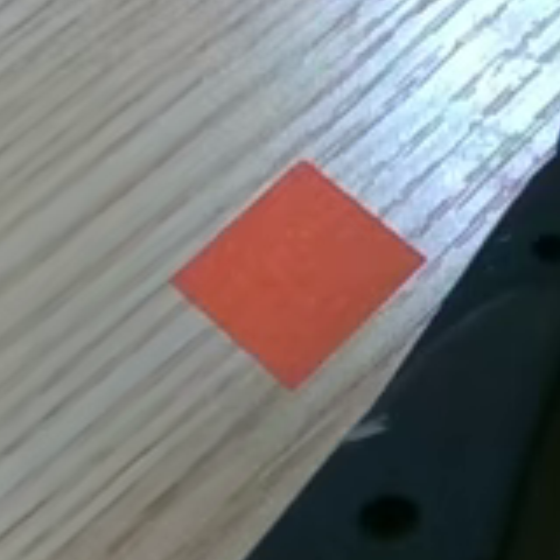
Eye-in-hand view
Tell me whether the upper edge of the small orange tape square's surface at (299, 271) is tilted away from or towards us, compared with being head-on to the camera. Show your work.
Normal (right, down, forward): [-0.25, -0.34, -0.91]
Result: Away
